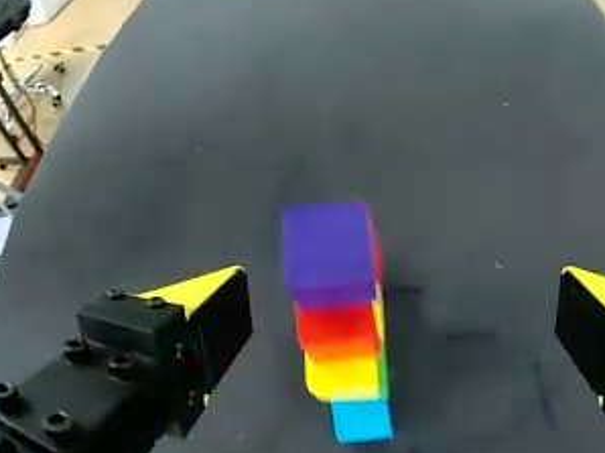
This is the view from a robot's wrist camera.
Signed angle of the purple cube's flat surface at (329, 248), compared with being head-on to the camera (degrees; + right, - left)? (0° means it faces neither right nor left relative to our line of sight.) -7
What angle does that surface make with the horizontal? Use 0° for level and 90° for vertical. 7°
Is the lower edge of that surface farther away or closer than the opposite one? closer
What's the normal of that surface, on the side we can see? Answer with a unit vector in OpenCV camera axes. x=-0.15, y=-0.61, z=-0.77
